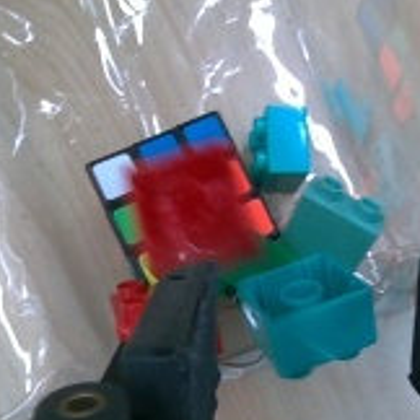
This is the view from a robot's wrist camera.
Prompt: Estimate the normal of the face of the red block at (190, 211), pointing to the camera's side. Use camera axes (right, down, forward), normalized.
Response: (0.06, -0.28, -0.96)

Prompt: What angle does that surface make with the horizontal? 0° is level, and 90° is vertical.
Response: 3 deg

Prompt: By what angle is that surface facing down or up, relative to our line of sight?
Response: 16 deg up

